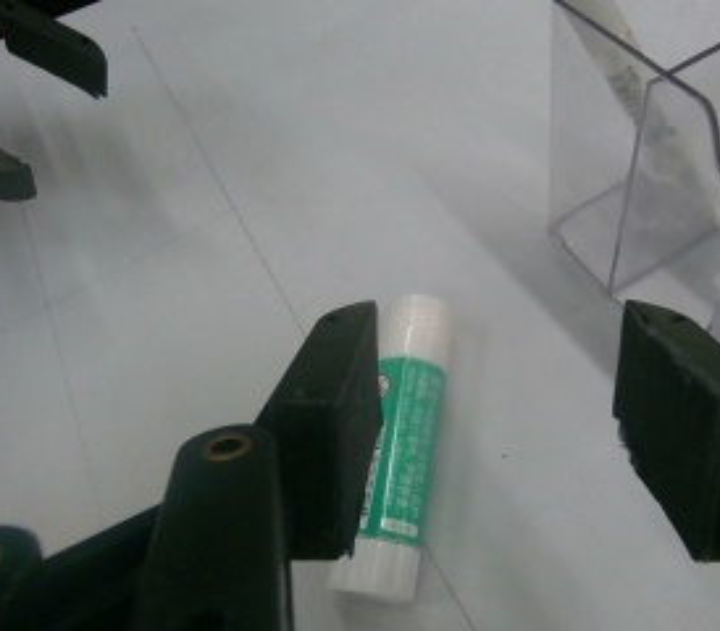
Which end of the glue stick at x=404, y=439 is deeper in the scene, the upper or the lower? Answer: The upper end
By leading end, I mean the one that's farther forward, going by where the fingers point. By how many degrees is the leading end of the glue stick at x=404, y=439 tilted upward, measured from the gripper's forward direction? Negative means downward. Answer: 42
